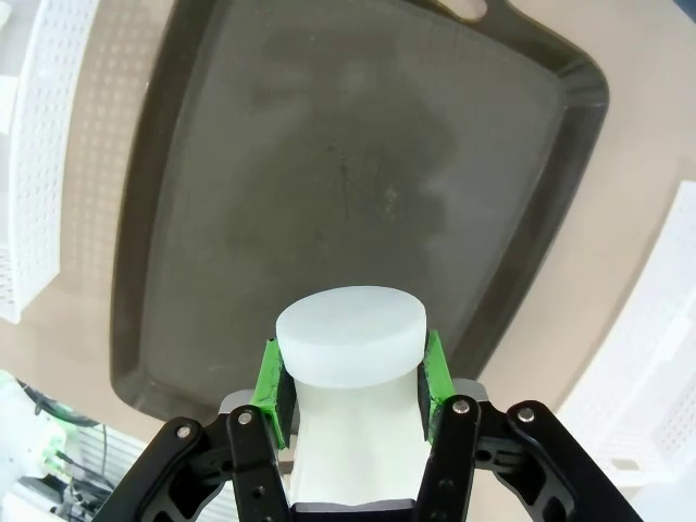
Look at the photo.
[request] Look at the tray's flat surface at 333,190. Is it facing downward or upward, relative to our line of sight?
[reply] down
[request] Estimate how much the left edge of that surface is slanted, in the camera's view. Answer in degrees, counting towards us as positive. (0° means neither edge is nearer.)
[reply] -2
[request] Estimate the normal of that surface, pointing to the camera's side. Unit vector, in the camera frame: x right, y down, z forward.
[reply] (0.00, 0.36, -0.93)
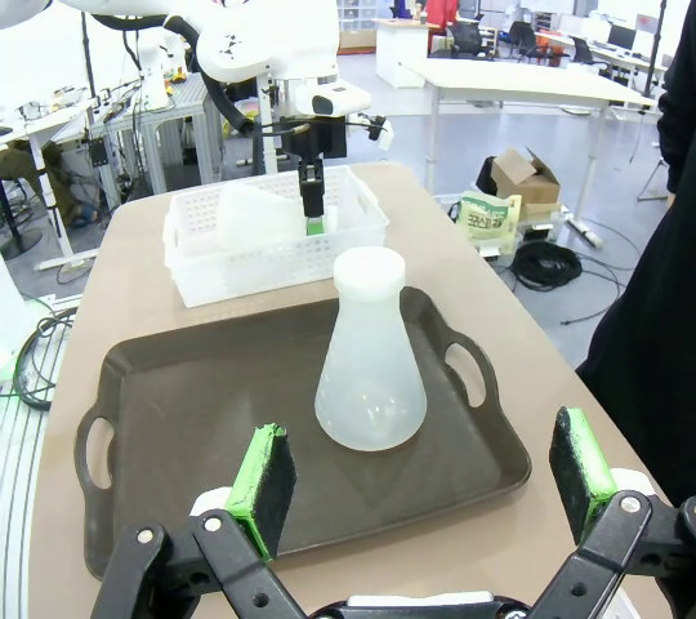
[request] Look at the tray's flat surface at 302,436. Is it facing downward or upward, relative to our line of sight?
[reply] up
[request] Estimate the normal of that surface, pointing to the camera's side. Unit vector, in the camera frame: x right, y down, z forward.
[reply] (-0.04, -0.76, -0.64)
